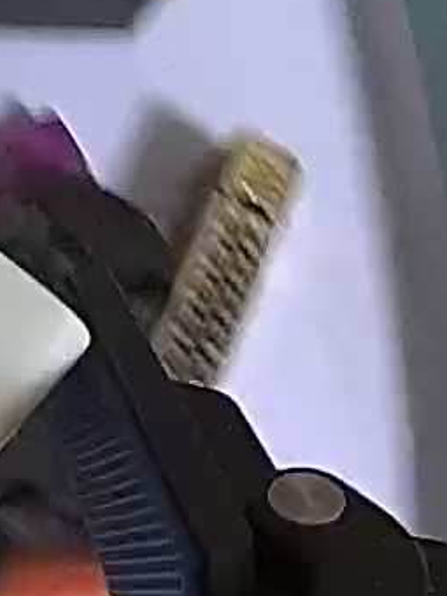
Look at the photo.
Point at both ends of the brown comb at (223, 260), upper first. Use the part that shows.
(267, 138) and (175, 379)
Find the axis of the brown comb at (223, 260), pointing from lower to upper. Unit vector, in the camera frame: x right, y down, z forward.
x=0.32, y=-0.86, z=0.39
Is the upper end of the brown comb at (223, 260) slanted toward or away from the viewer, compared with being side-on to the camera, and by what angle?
25 degrees away
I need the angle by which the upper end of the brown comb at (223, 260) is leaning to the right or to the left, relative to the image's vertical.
21 degrees right
